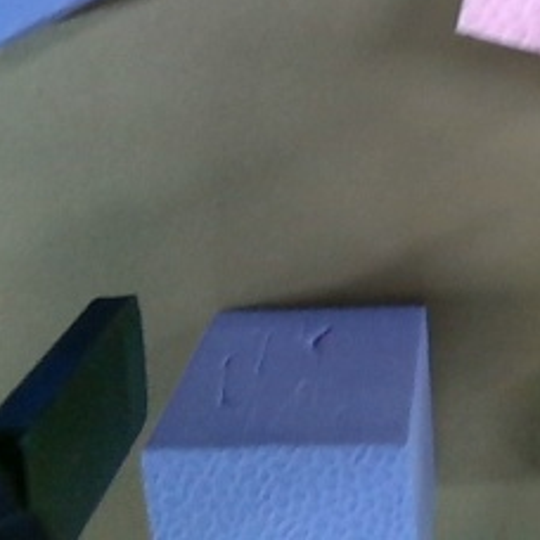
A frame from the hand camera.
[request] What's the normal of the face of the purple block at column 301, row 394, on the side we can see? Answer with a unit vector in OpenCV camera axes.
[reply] x=-0.12, y=-0.87, z=-0.48
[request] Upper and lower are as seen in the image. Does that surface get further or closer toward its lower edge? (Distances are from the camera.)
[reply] Closer
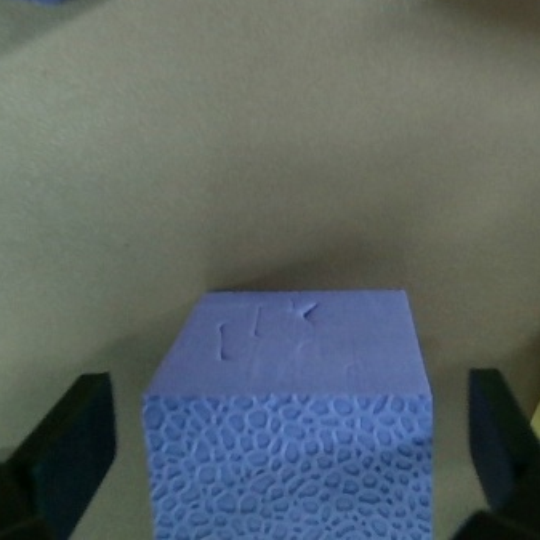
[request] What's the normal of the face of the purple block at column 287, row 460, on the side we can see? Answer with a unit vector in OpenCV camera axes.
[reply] x=-0.11, y=0.30, z=-0.95
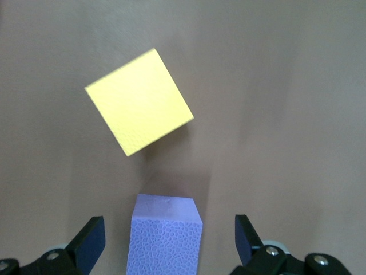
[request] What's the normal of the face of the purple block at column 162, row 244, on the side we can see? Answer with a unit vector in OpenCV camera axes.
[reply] x=0.10, y=0.05, z=-0.99
